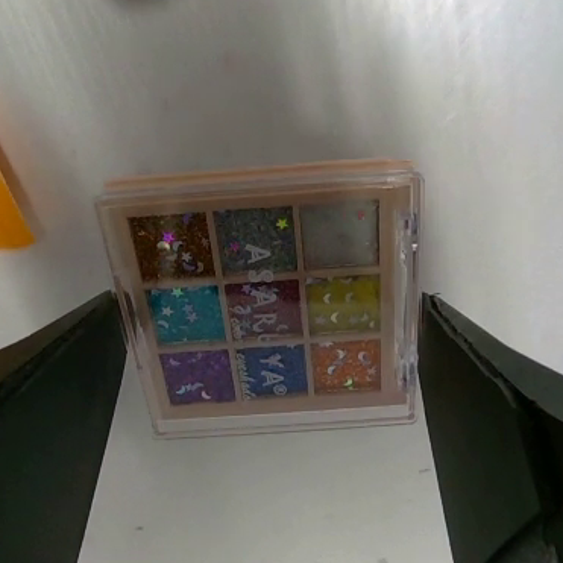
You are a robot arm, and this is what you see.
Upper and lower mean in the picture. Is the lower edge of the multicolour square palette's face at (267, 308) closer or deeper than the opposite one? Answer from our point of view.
Deeper.
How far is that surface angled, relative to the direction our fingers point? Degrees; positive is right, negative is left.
3
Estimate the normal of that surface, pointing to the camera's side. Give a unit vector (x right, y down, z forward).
(0.01, 0.49, -0.87)
